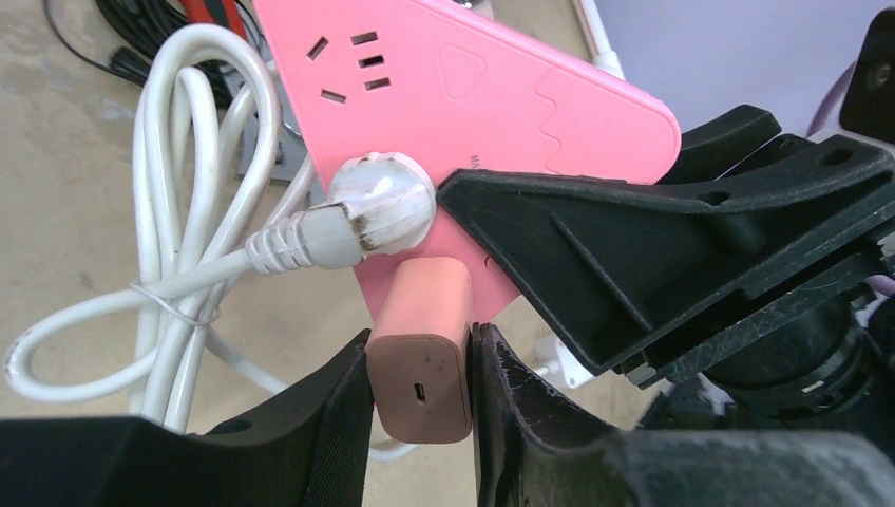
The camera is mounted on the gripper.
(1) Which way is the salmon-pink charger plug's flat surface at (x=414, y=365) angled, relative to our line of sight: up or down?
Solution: Down
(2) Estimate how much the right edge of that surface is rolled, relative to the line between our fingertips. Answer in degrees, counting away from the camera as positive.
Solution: -5
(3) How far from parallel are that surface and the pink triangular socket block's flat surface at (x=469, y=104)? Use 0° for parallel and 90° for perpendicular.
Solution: 6 degrees
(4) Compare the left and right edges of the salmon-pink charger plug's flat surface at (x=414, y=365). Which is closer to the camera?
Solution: The right edge
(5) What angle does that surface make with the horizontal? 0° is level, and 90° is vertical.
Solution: 52 degrees
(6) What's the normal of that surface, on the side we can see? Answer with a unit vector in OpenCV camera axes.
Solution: (-0.09, 0.36, -0.93)
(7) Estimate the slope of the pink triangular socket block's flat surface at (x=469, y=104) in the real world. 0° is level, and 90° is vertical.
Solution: 53 degrees
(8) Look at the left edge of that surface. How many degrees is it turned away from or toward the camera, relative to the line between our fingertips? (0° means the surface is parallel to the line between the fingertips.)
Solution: 1 degree away from the camera
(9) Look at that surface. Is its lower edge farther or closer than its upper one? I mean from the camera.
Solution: Farther
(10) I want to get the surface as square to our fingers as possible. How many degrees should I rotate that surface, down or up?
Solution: Turn it 21 degrees down
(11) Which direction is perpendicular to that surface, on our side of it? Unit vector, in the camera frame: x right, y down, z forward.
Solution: (-0.03, 0.45, -0.89)
